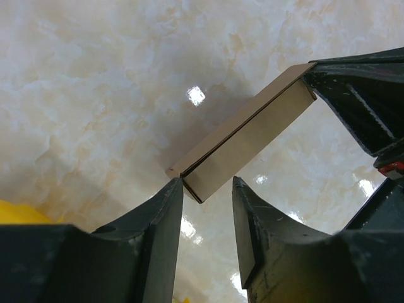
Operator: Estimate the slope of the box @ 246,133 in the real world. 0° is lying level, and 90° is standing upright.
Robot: 2°
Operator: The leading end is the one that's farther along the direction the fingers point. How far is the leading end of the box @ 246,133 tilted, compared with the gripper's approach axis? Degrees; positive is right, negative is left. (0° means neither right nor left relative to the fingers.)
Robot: 51
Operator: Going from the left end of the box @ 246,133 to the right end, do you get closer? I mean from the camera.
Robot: No
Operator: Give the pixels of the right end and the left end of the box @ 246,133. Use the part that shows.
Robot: 319,68 and 181,190
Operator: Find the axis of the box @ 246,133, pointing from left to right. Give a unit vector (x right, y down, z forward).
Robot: (0.75, -0.65, 0.15)
